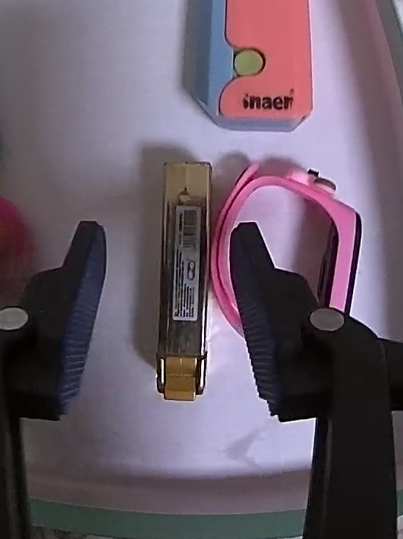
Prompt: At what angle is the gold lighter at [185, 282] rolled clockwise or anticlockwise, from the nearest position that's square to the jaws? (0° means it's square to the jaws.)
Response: 2° clockwise

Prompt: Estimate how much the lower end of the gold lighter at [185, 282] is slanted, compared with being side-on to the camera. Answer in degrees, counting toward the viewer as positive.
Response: -7

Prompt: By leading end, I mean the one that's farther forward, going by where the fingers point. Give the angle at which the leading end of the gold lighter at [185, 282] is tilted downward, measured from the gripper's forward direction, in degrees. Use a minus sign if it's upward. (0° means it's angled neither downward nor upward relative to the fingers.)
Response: -61

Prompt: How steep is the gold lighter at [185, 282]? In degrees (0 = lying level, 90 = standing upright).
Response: 1°

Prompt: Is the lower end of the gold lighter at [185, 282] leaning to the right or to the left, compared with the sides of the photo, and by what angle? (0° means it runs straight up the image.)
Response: 2° to the left

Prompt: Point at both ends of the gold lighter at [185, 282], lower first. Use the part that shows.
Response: [180, 400] and [189, 162]

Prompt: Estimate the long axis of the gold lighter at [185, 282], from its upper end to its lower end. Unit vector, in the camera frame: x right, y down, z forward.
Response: (-0.03, 1.00, 0.09)

